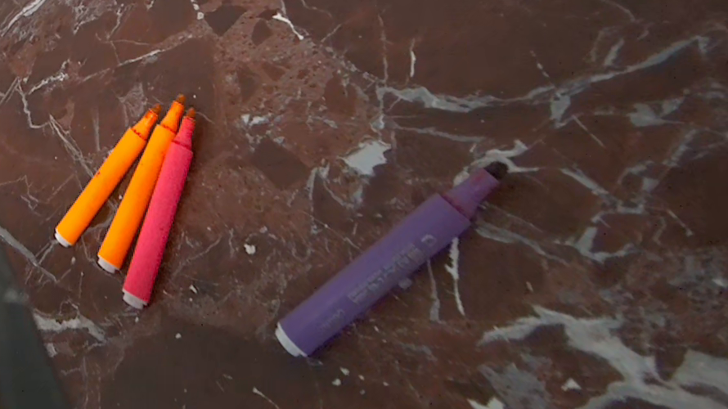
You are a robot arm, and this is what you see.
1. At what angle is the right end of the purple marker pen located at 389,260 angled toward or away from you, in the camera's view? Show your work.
Ends: right 505,165; left 283,348
Axis, left to right (right, down, forward): (0.71, -0.70, -0.11)
Result: Toward by 8 degrees.
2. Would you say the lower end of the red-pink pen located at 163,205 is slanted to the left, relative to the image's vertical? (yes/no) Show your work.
Ends: lower 131,306; upper 193,111
Result: Yes.
